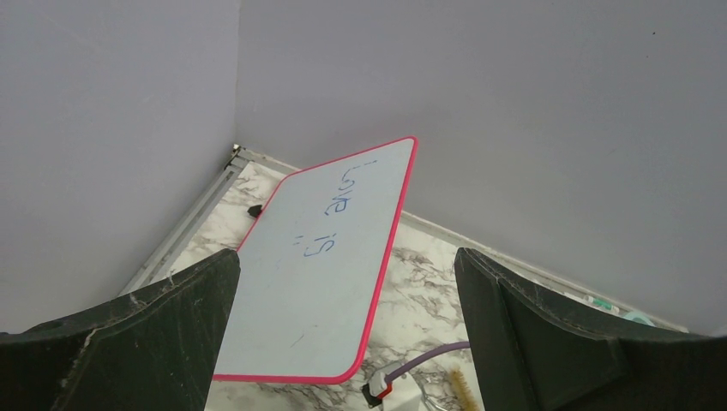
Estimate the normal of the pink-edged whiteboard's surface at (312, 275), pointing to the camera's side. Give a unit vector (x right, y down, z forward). [-0.47, -0.72, -0.51]
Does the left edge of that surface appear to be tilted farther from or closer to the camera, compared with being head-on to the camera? farther from the camera
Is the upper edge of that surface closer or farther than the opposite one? farther
